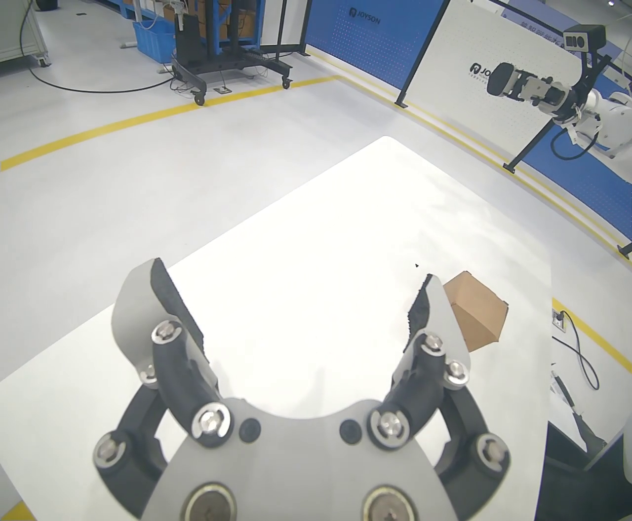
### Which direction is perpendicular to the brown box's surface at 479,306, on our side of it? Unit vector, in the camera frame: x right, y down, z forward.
x=0.30, y=-0.57, z=-0.76

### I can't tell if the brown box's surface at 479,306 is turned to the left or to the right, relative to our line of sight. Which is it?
right

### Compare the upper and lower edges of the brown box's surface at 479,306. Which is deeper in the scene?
upper

